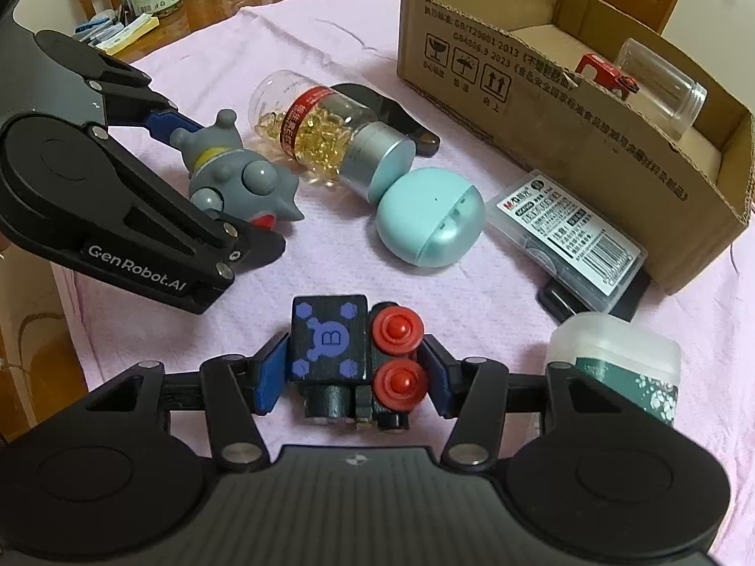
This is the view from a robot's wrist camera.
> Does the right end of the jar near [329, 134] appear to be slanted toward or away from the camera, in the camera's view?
Toward
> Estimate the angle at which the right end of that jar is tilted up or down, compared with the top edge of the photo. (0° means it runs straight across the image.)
Down by 33°
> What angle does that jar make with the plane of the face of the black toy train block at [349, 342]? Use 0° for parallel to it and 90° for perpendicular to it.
6°
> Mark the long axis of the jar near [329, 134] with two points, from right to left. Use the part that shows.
[400, 183] and [256, 89]
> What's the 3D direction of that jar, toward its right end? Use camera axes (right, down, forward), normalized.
(0.77, 0.62, -0.18)
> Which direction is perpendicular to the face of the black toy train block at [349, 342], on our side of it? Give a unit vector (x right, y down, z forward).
(-0.01, -0.42, -0.91)
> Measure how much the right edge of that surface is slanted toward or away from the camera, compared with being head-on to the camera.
Toward by 4°
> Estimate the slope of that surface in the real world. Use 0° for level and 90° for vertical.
5°
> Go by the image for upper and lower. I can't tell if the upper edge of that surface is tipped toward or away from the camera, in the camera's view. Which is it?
Away
